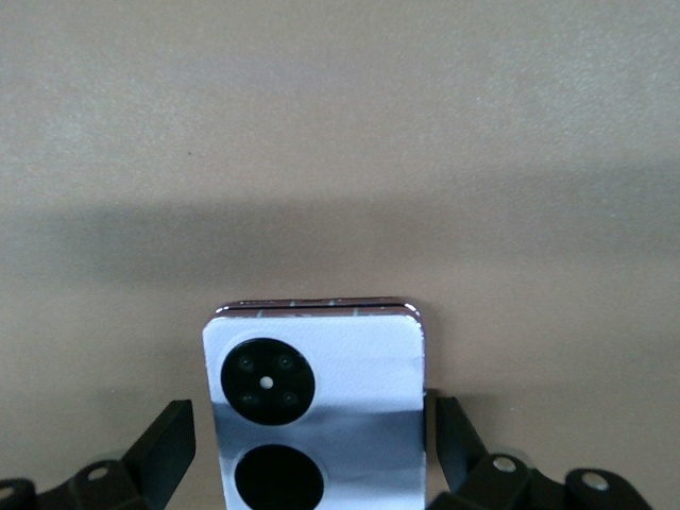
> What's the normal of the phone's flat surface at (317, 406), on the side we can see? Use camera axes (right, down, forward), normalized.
[-0.07, 0.19, -0.98]
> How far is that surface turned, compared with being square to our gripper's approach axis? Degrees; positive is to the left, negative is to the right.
4
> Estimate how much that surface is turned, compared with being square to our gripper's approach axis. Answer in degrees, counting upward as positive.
-4
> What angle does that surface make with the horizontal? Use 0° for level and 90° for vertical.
2 degrees
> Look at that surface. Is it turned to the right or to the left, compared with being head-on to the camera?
Left
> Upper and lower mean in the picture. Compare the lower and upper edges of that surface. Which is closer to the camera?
Upper
